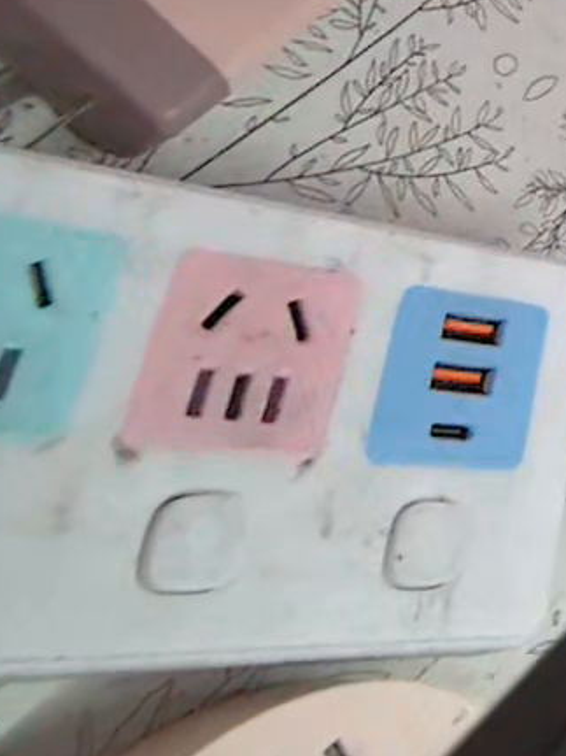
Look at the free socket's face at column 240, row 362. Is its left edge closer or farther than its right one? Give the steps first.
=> Normal (right, down, forward): [0.40, -0.10, -0.91]
Result: closer
